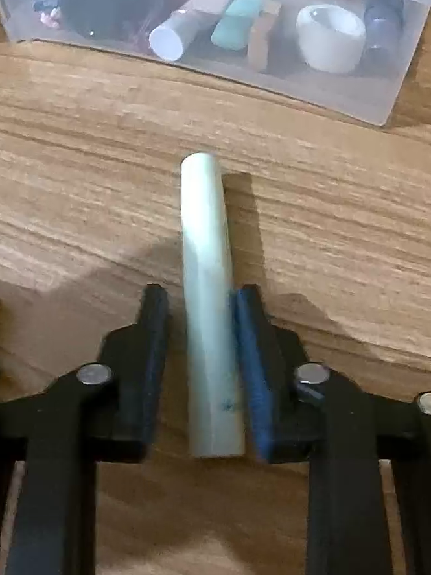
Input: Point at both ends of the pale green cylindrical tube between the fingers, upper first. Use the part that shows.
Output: (200, 153) and (216, 456)
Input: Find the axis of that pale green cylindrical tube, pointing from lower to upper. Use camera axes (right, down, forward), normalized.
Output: (-0.06, -0.92, 0.40)
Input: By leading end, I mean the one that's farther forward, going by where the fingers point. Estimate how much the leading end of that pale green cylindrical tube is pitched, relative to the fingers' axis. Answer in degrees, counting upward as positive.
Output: 39
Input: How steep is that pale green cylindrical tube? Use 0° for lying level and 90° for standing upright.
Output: 1 degree
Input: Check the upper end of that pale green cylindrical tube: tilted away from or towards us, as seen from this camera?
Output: Away from us
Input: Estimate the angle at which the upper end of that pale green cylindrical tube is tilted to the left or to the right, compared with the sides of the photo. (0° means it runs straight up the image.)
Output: 3 degrees to the left
